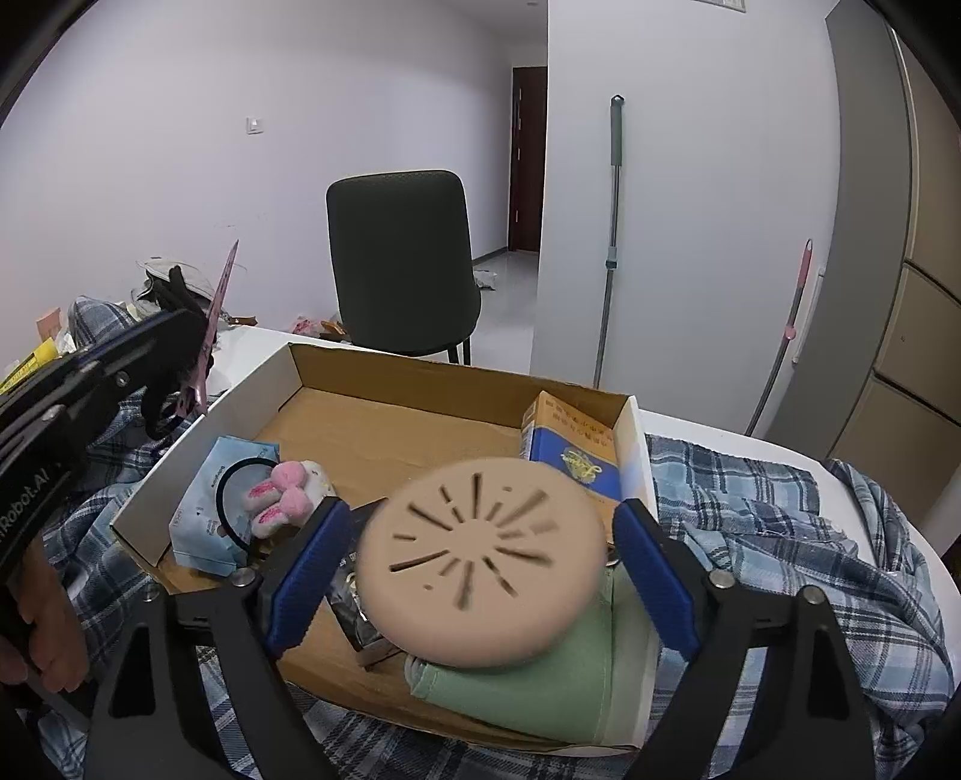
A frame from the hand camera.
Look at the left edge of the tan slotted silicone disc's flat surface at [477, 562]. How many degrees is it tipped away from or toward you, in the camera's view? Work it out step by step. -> Normal (right, down, forward): x=-0.08, y=-0.78, z=-0.61
Result: 6° away from me.
